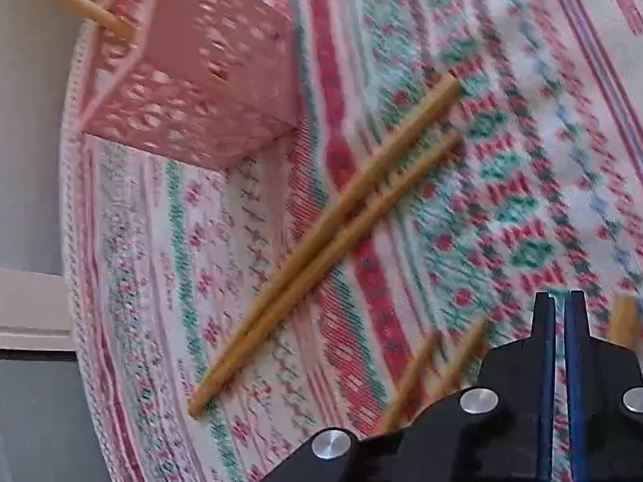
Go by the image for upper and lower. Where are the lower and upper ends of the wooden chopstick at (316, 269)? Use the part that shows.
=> (188, 413) and (459, 132)
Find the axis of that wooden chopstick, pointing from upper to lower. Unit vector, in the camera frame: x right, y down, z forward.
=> (-0.62, 0.62, 0.48)
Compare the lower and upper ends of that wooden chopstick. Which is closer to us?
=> The upper end
